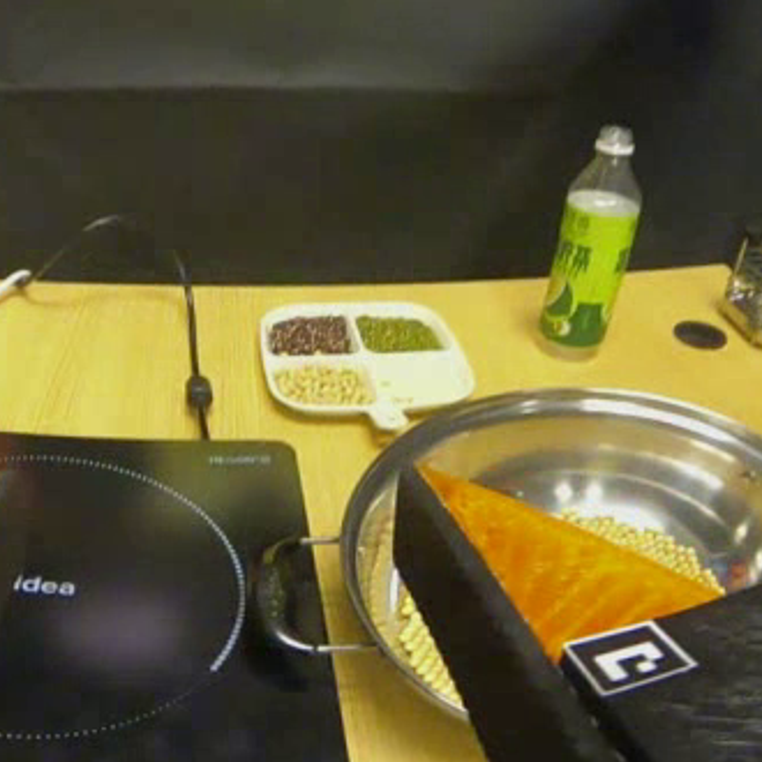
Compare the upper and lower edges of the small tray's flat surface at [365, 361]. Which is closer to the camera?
The lower edge
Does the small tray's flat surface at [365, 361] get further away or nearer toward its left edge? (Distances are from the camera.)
Nearer
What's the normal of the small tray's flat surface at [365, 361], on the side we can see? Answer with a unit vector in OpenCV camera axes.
x=0.11, y=-0.77, z=-0.63
